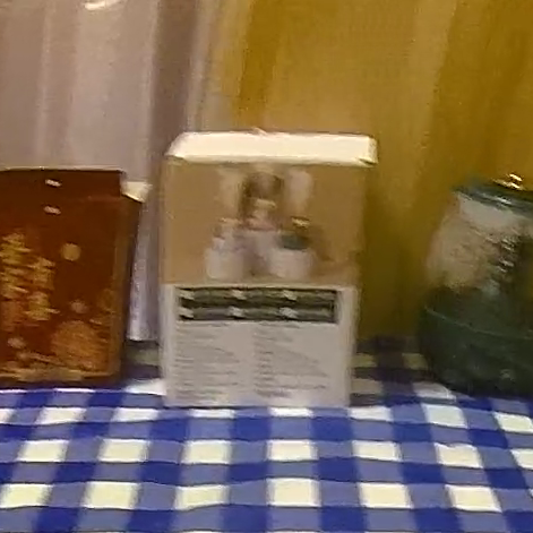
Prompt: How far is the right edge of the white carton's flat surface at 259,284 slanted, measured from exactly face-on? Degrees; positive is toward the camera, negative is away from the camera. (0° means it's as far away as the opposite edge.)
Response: 5

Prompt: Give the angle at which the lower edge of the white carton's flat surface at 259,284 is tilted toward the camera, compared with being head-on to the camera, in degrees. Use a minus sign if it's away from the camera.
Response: -15

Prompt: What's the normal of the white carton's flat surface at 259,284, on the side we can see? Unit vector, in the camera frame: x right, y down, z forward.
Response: x=-0.08, y=0.24, z=-0.97

